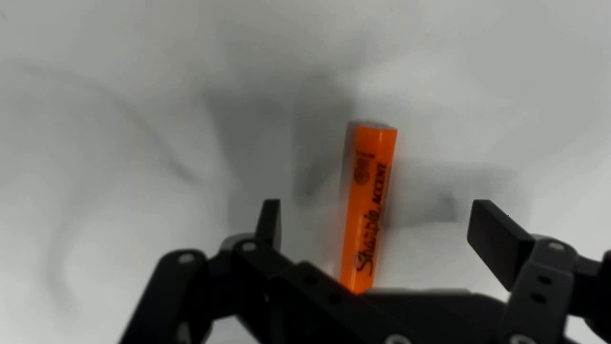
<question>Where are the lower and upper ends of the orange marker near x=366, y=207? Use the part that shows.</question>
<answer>x=356, y=293 and x=376, y=125</answer>
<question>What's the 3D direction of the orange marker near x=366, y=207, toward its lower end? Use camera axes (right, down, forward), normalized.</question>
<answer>(-0.09, 0.98, 0.18)</answer>
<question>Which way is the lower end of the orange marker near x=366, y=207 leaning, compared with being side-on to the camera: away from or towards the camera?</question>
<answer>away</answer>
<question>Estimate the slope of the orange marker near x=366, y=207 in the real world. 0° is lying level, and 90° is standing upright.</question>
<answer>4 deg</answer>
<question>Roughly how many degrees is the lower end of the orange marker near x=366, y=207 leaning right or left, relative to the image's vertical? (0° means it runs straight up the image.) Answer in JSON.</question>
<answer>{"direction": "left", "degrees": 7}</answer>
